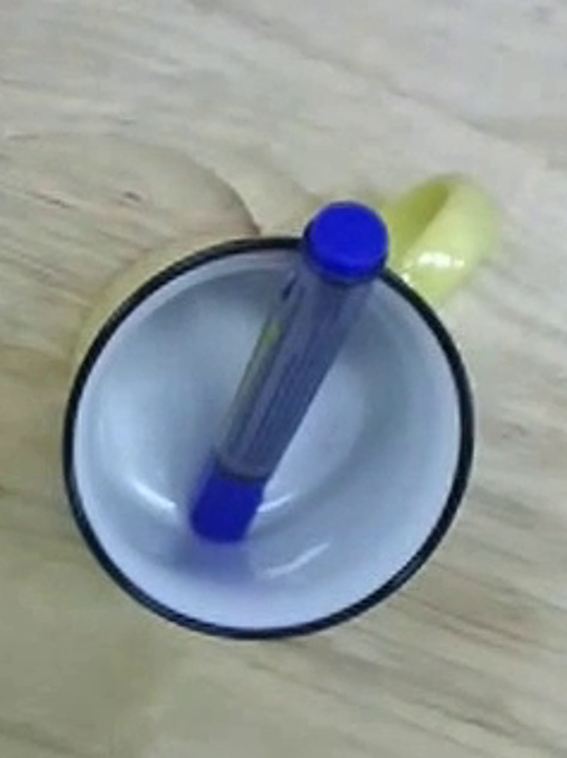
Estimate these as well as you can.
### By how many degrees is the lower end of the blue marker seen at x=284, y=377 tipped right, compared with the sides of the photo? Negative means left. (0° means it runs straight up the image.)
-26

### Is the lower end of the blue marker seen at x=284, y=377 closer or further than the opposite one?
Further

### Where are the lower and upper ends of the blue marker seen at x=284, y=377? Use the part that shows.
x=205, y=540 and x=366, y=206

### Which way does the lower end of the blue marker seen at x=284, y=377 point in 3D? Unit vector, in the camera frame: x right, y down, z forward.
(-0.25, 0.54, 0.80)

